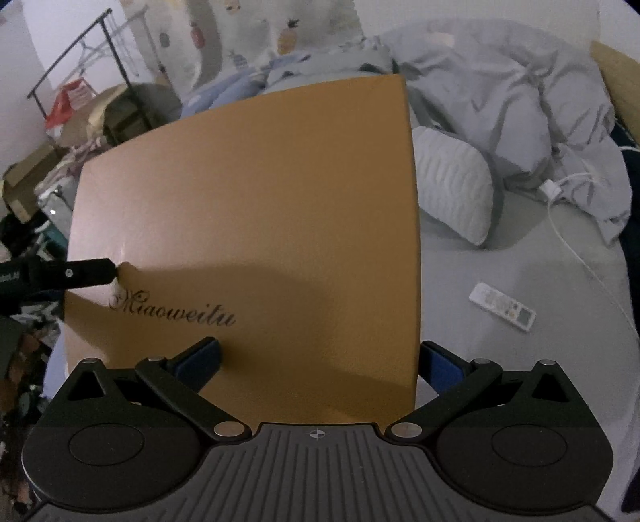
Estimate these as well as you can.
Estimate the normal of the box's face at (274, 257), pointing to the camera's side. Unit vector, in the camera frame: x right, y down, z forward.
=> x=-0.27, y=-0.13, z=-0.95
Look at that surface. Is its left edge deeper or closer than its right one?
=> deeper
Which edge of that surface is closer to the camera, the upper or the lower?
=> lower
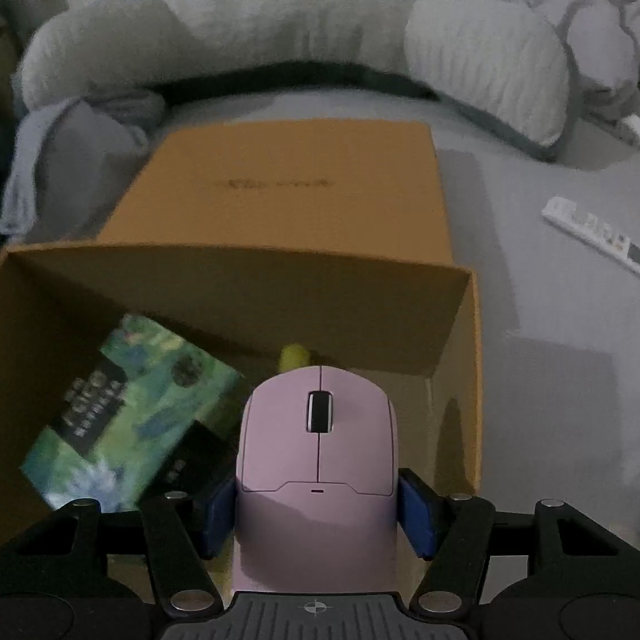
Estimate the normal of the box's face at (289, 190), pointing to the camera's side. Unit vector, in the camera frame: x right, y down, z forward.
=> x=-0.07, y=-0.60, z=-0.80
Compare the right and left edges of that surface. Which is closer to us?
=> right
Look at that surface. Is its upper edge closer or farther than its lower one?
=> farther
